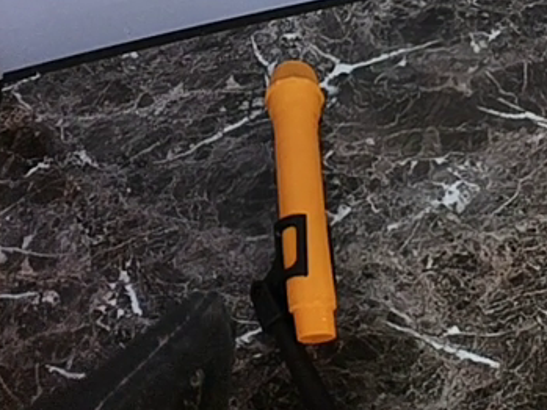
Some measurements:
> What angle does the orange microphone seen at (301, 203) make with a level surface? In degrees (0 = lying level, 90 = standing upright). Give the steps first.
Ends: lower (316, 343); upper (292, 61)
Axis, upper to lower (right, down, forward): x=0.03, y=0.87, z=-0.49
Up: x=-0.13, y=-0.45, z=-0.88
Result: 2°.
